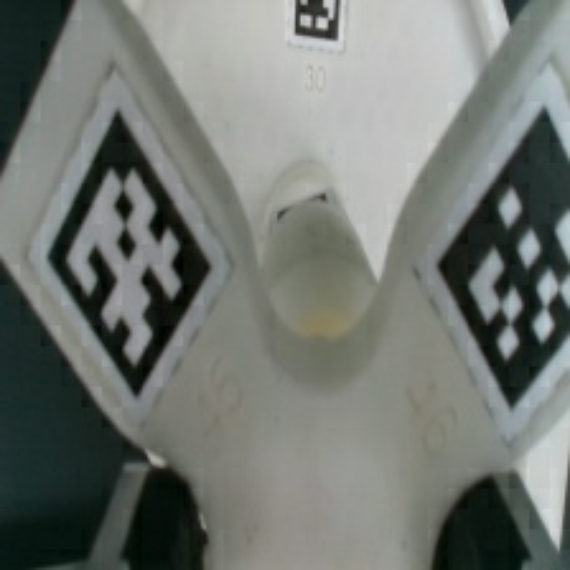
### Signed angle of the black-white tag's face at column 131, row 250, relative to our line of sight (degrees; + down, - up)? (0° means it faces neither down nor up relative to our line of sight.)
20

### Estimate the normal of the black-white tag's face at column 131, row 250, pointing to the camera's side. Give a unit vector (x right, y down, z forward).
x=0.00, y=0.36, z=-0.93

